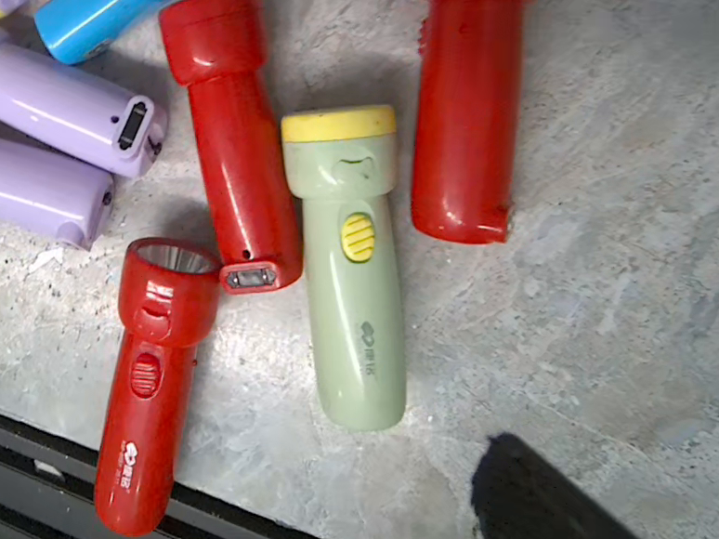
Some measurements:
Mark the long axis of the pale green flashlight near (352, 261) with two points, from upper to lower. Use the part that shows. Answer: (342, 108) and (364, 430)
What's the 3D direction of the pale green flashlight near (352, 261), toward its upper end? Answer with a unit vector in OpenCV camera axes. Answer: (-0.03, -0.96, -0.28)
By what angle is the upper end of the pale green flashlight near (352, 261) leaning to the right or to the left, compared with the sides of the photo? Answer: 4 degrees left
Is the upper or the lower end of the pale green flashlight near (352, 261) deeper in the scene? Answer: lower
